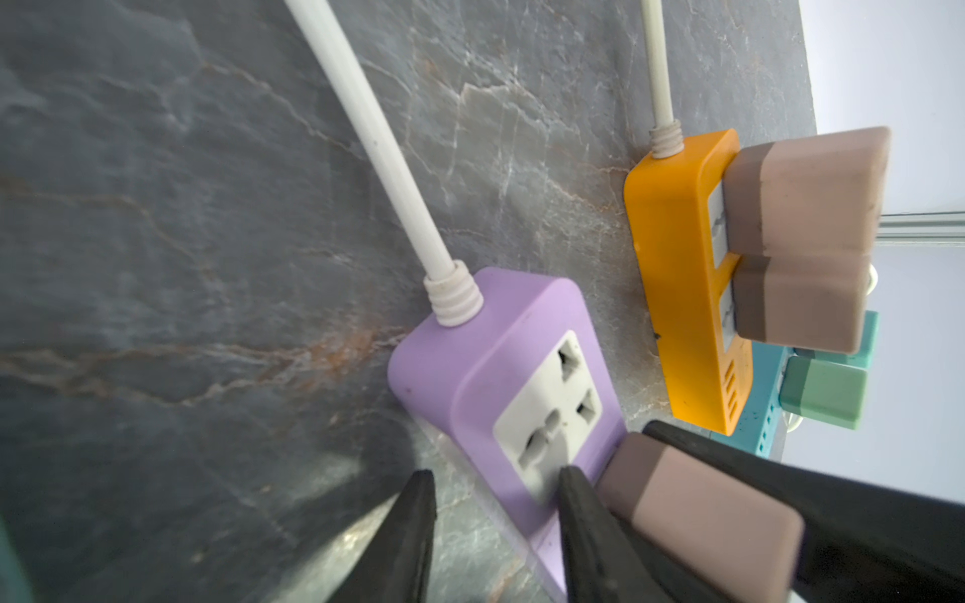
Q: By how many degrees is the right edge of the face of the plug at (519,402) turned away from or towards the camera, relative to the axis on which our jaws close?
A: away by 38°
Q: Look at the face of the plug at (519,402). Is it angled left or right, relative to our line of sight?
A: right
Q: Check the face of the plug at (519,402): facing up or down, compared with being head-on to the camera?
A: down
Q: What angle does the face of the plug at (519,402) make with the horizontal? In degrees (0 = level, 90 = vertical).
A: 1°
